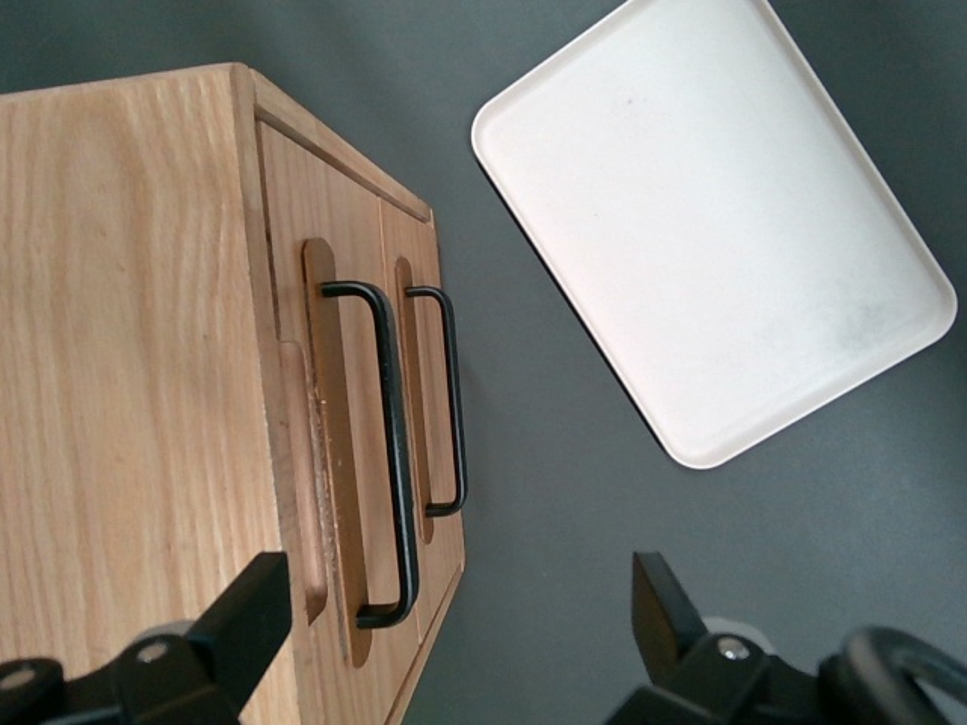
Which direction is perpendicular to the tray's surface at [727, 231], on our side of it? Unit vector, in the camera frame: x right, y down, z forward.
(-0.15, 0.09, -0.98)
